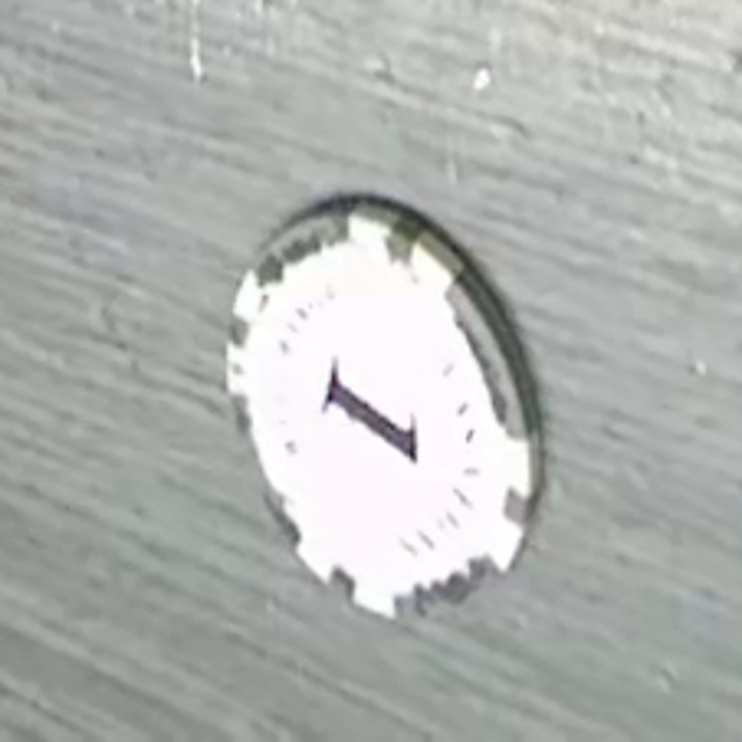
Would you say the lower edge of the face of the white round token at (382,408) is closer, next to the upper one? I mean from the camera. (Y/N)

N

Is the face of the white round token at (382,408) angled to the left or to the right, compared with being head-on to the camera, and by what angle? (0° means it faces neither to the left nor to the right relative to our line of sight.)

To the left by 33°.

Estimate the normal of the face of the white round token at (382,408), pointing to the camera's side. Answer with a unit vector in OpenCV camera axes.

(-0.49, 0.40, -0.77)

